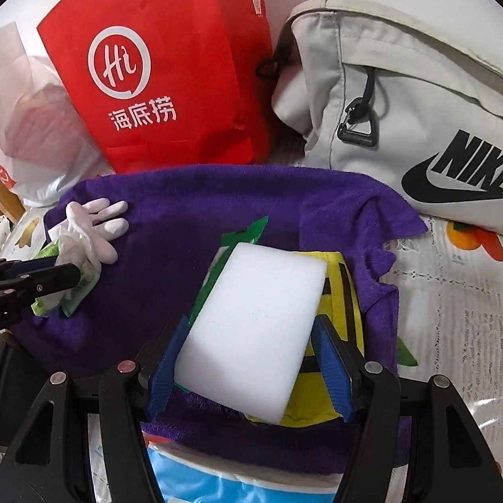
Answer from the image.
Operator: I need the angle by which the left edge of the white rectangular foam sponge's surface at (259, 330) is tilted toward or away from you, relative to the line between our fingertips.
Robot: 9° away.
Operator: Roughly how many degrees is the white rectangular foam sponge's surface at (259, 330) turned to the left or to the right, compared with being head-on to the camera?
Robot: 7° left.
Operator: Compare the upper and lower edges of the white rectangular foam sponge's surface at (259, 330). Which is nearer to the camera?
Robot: Lower.
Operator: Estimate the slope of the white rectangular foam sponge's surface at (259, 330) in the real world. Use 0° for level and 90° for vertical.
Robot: 8°.
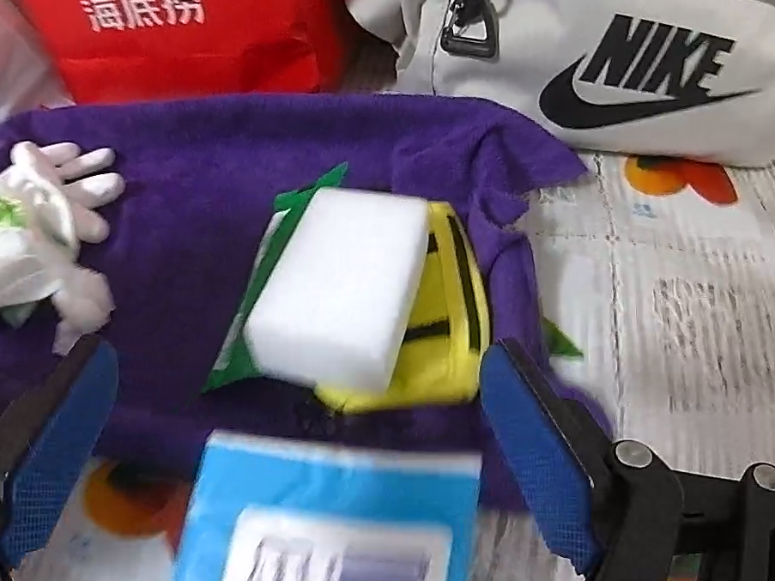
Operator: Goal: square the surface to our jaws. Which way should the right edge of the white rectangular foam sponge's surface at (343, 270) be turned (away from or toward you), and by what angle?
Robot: Turn it 10° away from me.
